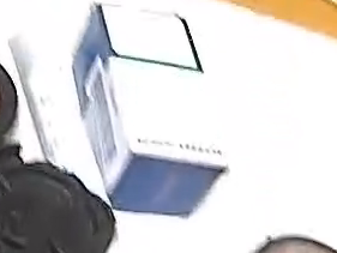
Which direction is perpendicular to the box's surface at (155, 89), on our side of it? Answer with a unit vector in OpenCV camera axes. x=0.37, y=-0.61, z=-0.70
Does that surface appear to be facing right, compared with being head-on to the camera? yes
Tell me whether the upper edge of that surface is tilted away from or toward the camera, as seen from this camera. away
